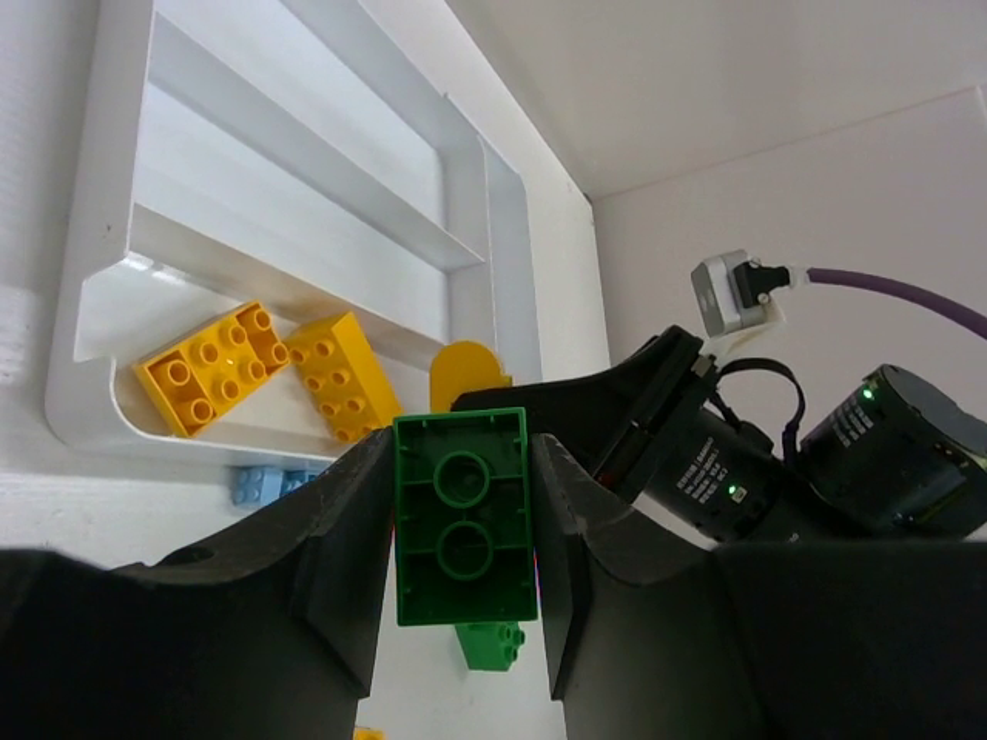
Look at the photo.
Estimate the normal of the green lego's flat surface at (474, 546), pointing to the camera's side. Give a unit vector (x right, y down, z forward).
[-0.09, -0.33, -0.94]
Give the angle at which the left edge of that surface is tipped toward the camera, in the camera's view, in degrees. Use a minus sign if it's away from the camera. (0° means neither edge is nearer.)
-7
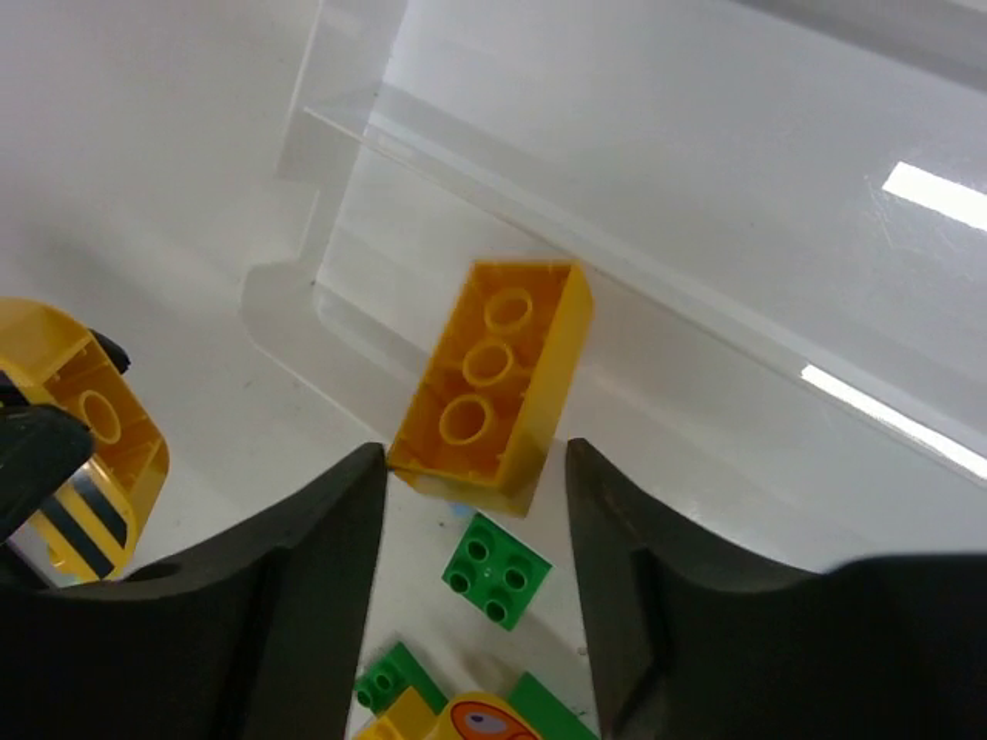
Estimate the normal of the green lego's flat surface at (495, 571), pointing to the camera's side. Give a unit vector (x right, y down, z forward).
[-0.44, 0.15, -0.89]
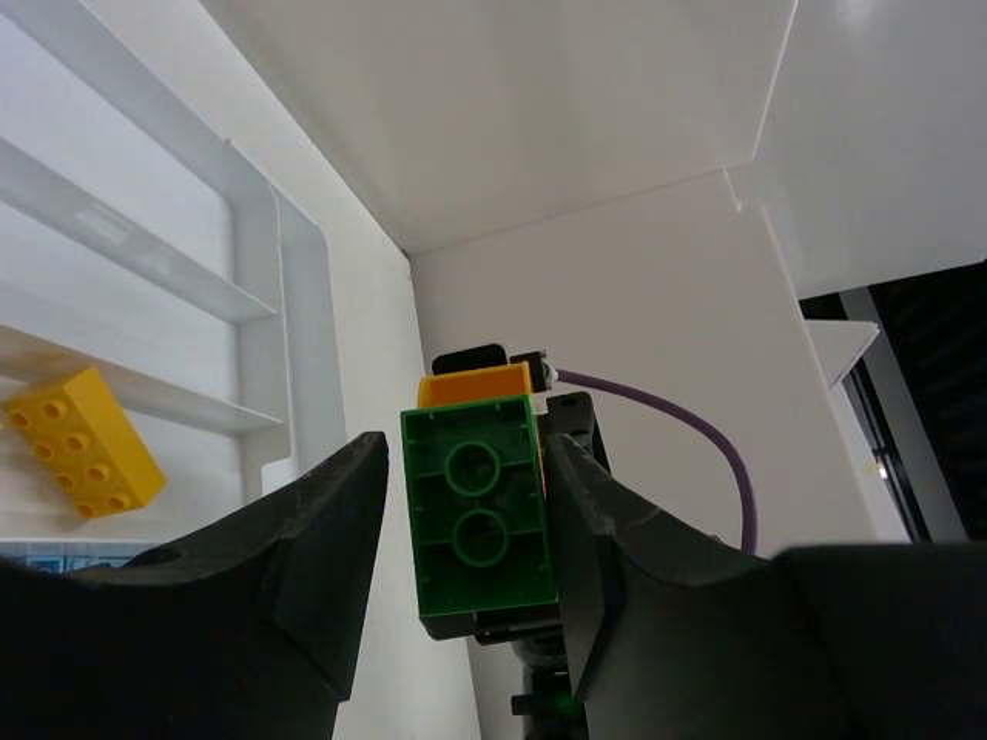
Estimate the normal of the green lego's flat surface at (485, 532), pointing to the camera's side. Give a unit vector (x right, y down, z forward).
[-0.21, -0.22, -0.95]
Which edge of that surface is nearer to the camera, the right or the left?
the right edge
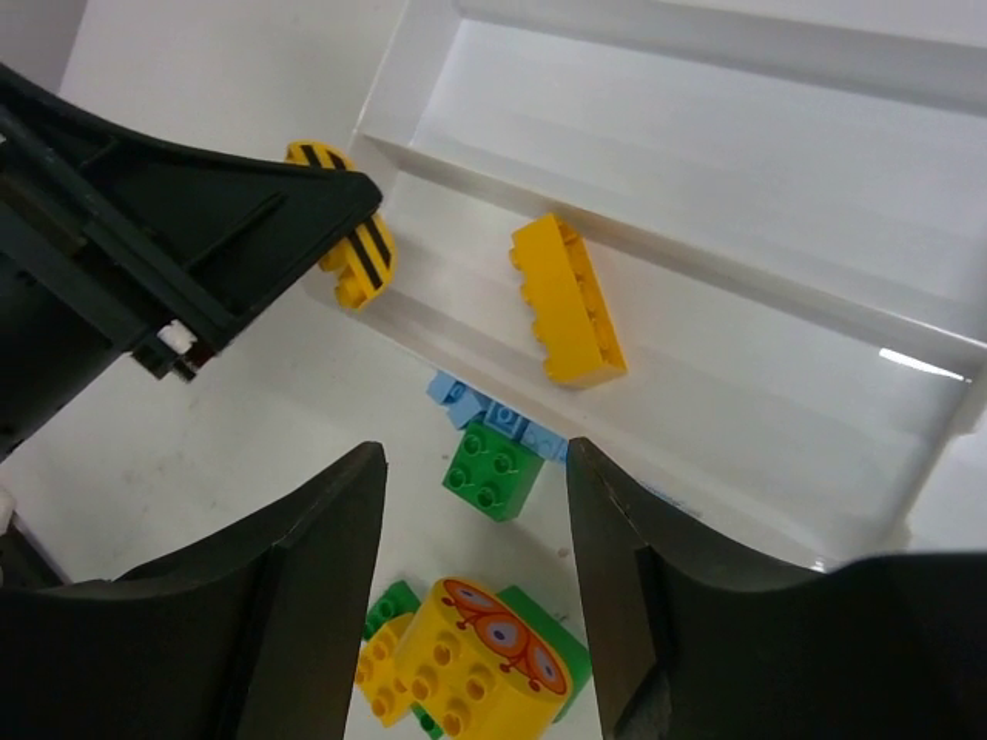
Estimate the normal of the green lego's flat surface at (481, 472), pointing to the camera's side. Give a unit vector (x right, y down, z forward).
[-0.44, -0.09, -0.89]
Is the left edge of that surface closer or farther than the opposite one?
farther
